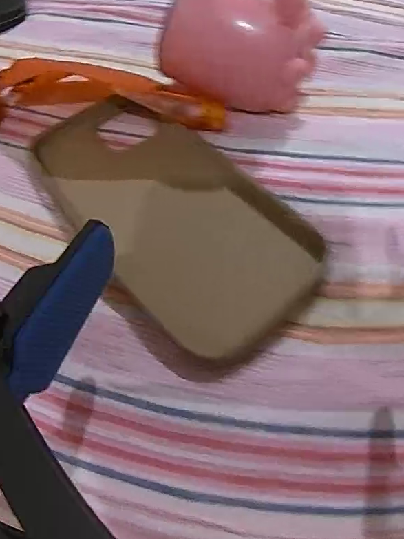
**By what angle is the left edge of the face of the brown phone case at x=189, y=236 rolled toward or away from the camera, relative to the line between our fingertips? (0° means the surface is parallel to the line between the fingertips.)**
4 degrees toward the camera.

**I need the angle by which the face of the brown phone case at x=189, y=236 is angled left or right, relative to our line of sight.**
5 degrees left.

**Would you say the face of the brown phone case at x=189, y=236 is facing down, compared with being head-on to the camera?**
Nope.

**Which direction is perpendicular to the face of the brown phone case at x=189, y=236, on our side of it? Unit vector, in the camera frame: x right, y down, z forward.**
x=-0.06, y=-0.49, z=-0.87

